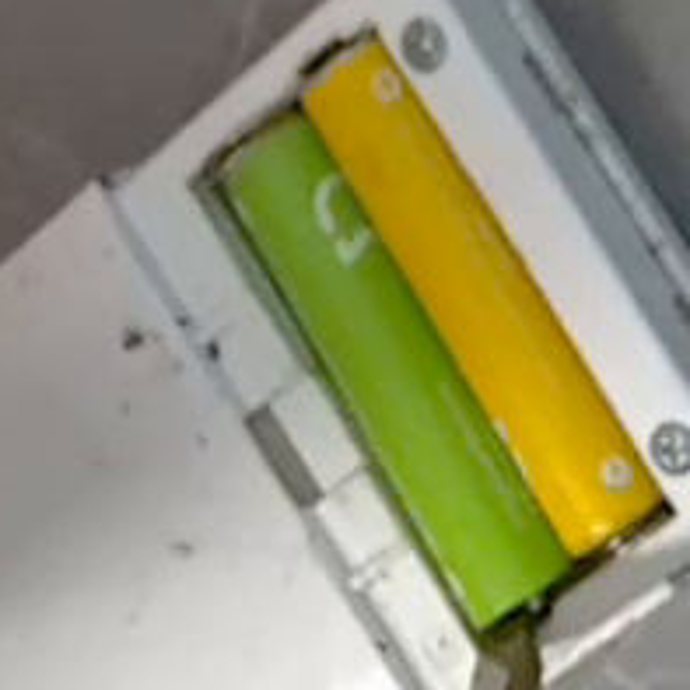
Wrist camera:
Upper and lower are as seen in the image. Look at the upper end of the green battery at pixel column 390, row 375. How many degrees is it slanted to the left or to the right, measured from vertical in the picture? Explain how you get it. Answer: Ends: upper column 243, row 141; lower column 533, row 605
Result: to the left by 32°
